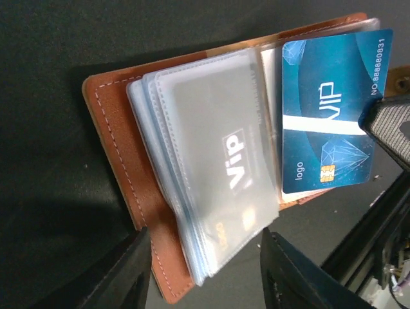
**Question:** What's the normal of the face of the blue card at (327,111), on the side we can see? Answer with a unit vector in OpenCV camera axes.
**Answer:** [0.08, 0.37, -0.92]

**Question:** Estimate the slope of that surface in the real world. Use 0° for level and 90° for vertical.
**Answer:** 37 deg

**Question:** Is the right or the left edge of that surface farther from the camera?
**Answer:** right

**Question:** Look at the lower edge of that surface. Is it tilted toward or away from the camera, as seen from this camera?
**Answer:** away

